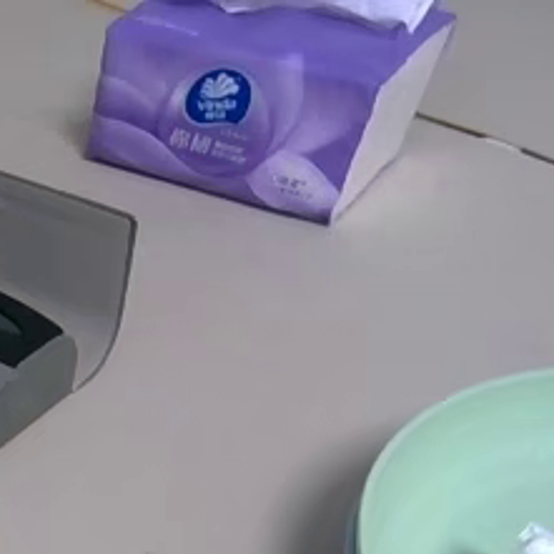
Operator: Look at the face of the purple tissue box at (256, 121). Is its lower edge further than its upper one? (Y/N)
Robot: Y
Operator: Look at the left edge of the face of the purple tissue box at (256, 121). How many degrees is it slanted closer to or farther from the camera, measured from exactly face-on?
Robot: 20 degrees farther
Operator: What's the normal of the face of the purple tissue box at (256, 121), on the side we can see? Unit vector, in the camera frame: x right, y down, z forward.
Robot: x=-0.32, y=0.36, z=-0.88
